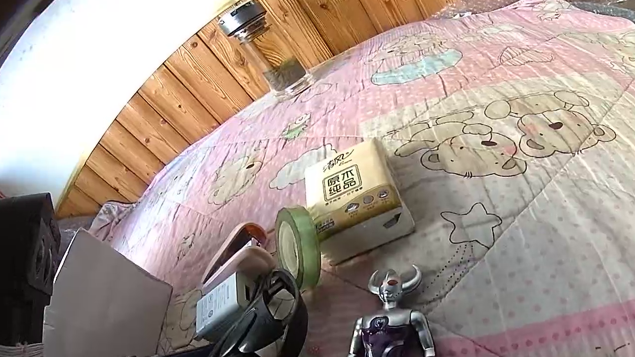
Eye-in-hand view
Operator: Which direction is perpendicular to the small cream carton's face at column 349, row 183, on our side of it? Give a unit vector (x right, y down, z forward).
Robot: x=-0.49, y=-0.69, z=-0.54
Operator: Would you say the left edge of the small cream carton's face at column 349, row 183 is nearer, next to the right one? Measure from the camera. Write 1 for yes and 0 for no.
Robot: 0
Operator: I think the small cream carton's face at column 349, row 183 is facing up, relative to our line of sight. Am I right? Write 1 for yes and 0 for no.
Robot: 1
